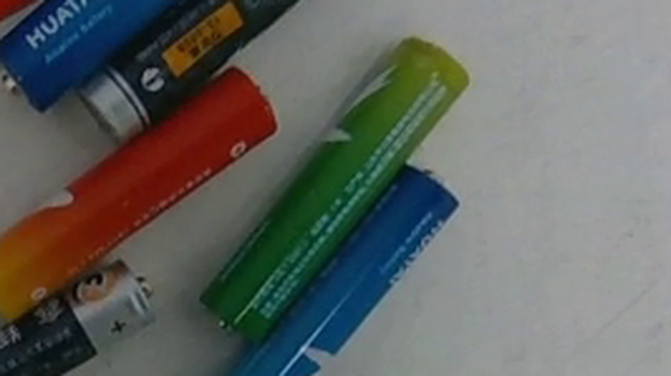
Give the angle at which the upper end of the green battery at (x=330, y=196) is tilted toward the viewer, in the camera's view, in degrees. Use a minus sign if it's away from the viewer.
-7
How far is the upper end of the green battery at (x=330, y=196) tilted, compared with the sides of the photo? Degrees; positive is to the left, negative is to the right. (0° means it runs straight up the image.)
-38
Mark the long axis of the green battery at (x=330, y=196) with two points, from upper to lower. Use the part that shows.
(x=443, y=50) and (x=228, y=327)
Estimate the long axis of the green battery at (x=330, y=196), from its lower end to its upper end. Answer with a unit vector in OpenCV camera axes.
x=0.59, y=-0.80, z=0.13
